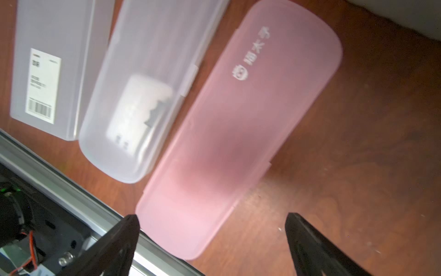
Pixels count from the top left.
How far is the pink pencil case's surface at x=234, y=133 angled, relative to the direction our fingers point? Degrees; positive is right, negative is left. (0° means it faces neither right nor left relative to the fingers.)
-8

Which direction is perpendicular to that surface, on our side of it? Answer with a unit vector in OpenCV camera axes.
[-0.11, 0.13, -0.99]

